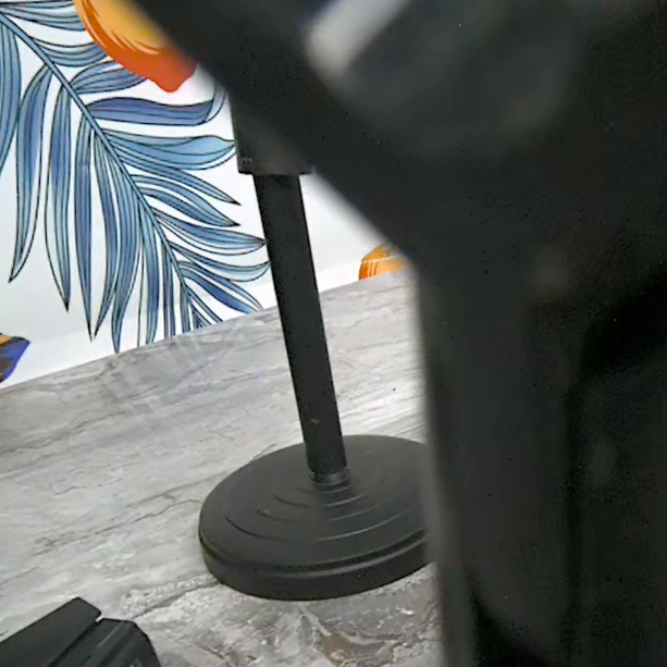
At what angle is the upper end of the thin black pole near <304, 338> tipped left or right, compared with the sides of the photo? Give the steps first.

Ends: upper <276, 174>; lower <330, 482>
Result: 10 degrees left

